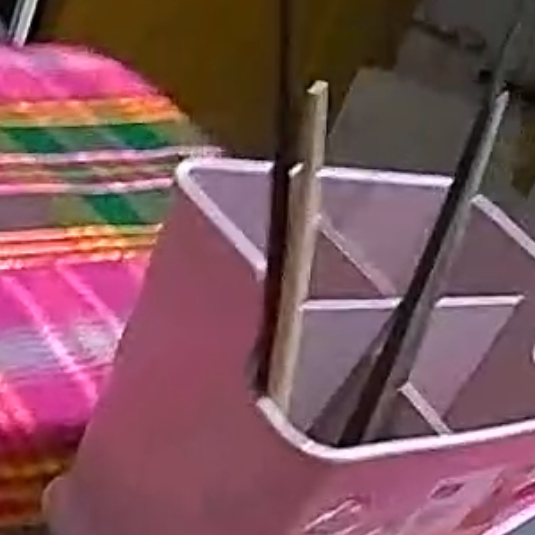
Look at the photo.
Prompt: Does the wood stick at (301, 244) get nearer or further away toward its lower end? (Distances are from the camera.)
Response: Further away.

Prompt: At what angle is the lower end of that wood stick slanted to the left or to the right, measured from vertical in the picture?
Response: To the left by 8°.

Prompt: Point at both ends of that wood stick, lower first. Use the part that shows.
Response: (276, 407) and (320, 80)

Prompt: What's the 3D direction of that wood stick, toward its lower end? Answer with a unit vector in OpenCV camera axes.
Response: (-0.12, 0.86, 0.49)

